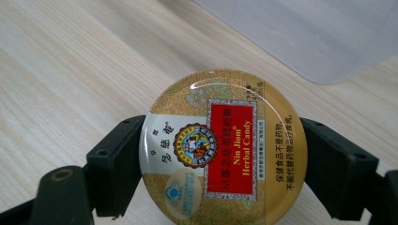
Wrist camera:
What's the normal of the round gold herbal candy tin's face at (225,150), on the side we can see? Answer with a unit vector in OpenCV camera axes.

[-0.02, -0.16, -0.99]

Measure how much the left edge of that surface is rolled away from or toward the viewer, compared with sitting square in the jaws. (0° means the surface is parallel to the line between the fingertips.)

Away from the viewer by 2°.

